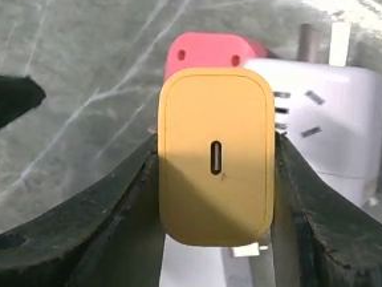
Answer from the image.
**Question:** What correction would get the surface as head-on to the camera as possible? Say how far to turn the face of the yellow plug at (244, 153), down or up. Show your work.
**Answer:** Normal (right, down, forward): [-0.10, 0.17, -0.98]
Result: Turn it 11 degrees up

